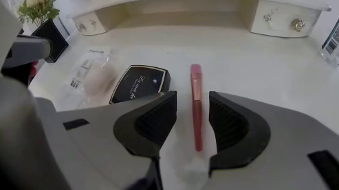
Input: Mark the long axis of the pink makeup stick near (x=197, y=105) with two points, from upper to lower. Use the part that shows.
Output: (x=196, y=64) and (x=198, y=151)
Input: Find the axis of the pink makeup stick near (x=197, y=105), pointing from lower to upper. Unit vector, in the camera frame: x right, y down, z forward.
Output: (0.14, -0.91, 0.39)
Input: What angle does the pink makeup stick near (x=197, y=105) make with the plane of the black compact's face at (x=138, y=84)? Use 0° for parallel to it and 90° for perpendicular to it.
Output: 5 degrees
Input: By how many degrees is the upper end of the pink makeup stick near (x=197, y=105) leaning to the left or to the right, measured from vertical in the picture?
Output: 1 degree left
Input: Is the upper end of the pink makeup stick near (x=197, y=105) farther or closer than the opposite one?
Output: Farther
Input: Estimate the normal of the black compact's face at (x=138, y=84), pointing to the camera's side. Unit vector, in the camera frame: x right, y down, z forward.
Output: (-0.27, -0.33, -0.90)
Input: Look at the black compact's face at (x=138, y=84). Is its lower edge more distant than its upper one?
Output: No
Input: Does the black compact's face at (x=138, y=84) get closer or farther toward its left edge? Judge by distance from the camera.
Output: Farther
